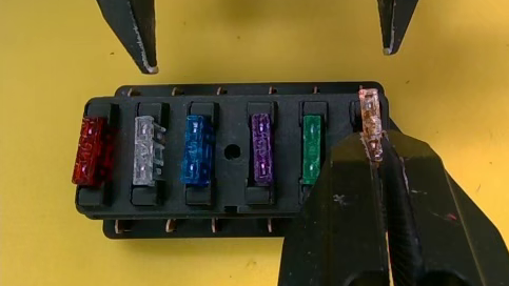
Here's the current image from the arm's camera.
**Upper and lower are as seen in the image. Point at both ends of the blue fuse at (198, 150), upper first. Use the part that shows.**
(199, 115) and (196, 186)

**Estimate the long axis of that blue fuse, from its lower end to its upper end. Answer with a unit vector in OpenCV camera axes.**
x=0.00, y=-0.98, z=0.20

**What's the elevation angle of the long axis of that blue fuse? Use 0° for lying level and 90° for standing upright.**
2°

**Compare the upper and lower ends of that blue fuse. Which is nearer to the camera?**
The lower end

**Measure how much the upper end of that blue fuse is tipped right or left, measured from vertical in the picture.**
Right by 2°

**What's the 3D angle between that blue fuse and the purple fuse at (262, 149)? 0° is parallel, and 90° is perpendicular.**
4°

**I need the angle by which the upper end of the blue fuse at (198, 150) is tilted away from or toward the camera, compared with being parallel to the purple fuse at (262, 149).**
Away from the camera by 3°

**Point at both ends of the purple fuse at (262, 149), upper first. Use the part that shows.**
(260, 113) and (263, 185)

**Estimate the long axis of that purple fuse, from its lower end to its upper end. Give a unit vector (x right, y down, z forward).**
x=-0.04, y=-0.99, z=0.14

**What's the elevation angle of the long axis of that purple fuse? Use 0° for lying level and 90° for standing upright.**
1°

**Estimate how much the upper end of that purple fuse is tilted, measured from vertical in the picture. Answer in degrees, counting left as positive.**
2

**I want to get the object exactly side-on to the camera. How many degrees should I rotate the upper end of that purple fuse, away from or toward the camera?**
Turn it toward the camera by 7°

